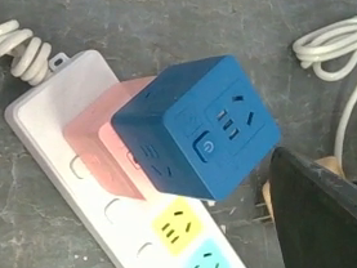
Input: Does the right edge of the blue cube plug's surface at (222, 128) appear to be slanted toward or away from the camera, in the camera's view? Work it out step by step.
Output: Normal (right, down, forward): x=0.55, y=-0.02, z=-0.84
Result: Away.
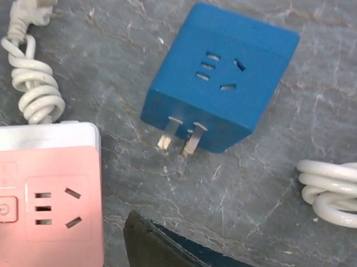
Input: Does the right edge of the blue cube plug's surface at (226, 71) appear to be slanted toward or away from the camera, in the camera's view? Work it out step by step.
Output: Normal (right, down, forward): x=0.21, y=-0.26, z=-0.94
Result: Away.
